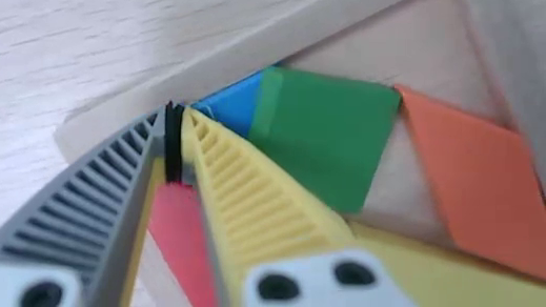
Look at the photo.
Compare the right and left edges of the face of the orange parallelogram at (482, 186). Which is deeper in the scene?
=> right
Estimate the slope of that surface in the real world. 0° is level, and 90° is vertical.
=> 1 degree
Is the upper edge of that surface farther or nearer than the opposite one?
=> nearer
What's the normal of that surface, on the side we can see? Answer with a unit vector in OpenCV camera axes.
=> (0.14, 0.40, -0.91)
